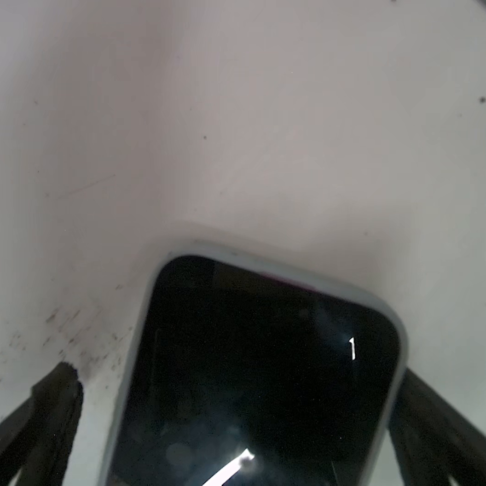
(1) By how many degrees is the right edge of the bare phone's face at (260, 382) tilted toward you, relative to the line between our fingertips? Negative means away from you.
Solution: 3
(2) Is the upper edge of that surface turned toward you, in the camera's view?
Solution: Yes
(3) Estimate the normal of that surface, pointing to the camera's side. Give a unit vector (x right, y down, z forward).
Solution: x=-0.02, y=0.15, z=-0.99
